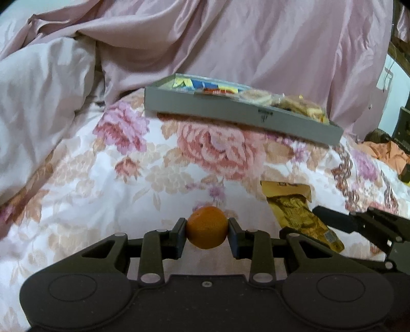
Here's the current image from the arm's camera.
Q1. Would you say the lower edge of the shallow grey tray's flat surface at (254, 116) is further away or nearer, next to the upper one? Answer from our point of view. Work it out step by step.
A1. Normal (right, down, forward): (-0.05, 0.67, -0.74)
Result: Further away.

